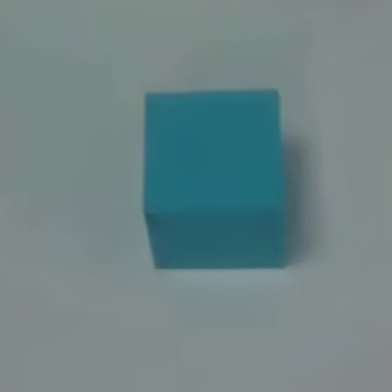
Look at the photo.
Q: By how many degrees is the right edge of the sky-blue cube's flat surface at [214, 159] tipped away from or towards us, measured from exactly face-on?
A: towards by 1°
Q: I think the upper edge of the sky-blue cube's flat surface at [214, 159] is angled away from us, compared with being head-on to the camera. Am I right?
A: yes
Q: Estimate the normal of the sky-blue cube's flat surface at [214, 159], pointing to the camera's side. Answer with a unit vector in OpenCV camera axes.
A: (-0.02, -0.43, -0.90)
